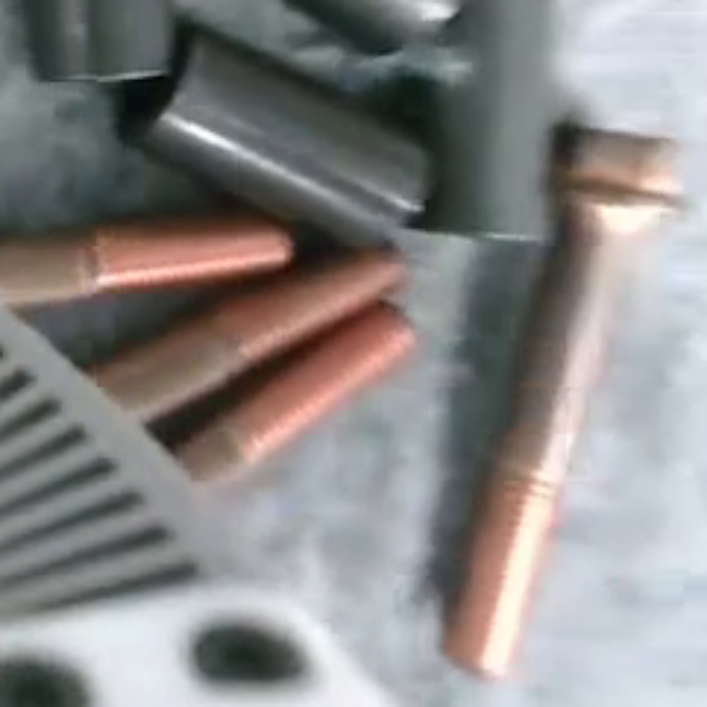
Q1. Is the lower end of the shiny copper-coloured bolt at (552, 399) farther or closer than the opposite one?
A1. Farther.

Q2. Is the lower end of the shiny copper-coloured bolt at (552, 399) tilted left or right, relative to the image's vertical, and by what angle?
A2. 16° left.

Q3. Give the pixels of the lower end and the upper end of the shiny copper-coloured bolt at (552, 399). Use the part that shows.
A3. (473, 672) and (628, 132)

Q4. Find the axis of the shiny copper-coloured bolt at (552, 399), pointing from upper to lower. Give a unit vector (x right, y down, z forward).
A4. (-0.28, 0.95, 0.17)

